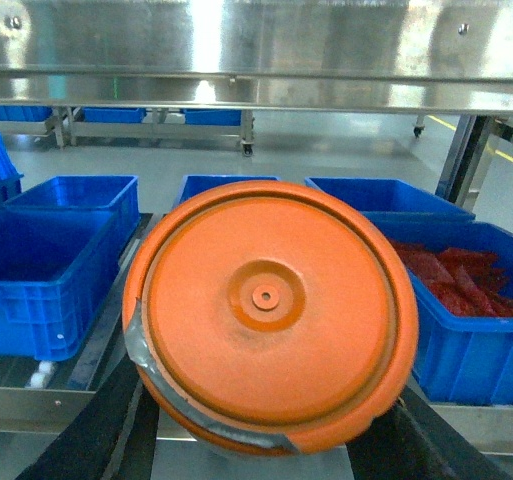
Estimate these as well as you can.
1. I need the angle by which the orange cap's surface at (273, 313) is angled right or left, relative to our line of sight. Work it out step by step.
Normal (right, down, forward): x=0.09, y=-0.23, z=-0.97
Result: Right by 8 degrees.
